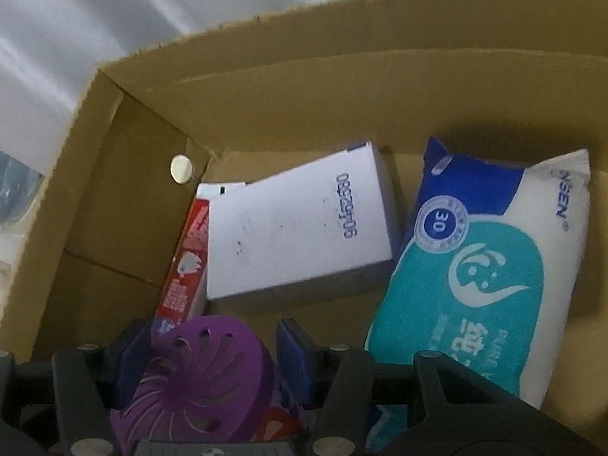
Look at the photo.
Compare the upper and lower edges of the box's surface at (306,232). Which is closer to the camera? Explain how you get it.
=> Normal (right, down, forward): [-0.44, -0.33, -0.84]
Result: the lower edge
